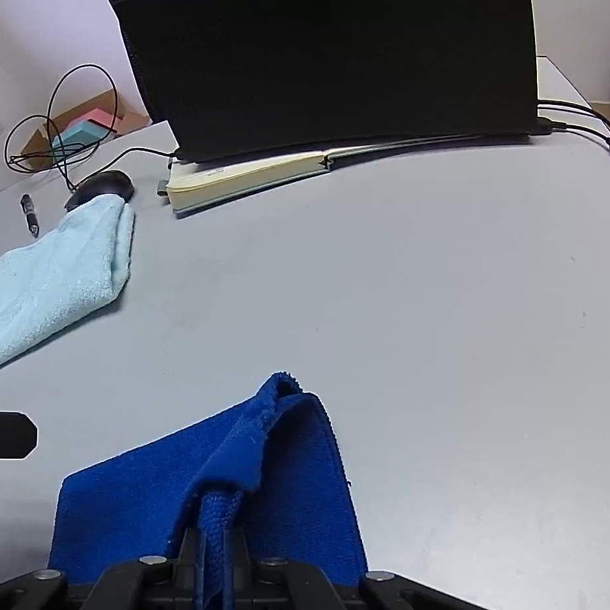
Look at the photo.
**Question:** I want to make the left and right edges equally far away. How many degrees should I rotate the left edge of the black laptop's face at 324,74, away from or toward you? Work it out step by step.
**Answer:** Normal (right, down, forward): x=-0.07, y=0.74, z=-0.67
Result: 0°

